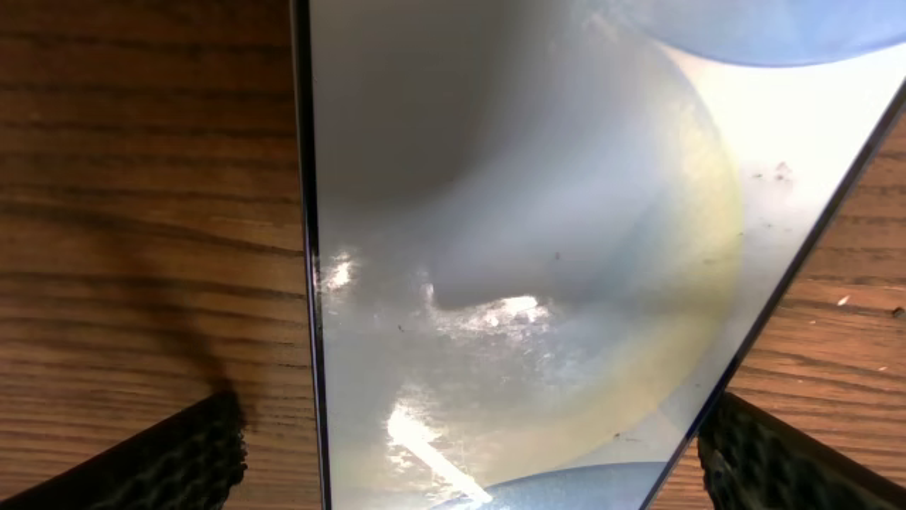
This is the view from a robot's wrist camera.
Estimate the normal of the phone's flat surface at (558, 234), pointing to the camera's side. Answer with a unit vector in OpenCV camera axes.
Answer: [0.03, 0.51, -0.86]
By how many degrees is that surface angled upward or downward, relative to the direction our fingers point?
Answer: 4° down
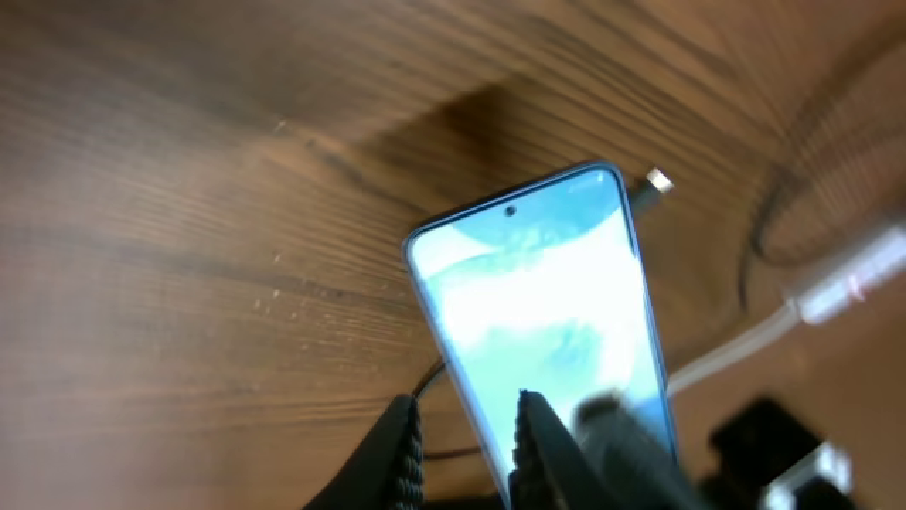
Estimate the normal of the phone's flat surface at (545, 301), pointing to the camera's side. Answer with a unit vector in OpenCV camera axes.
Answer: [0.03, 0.38, -0.93]
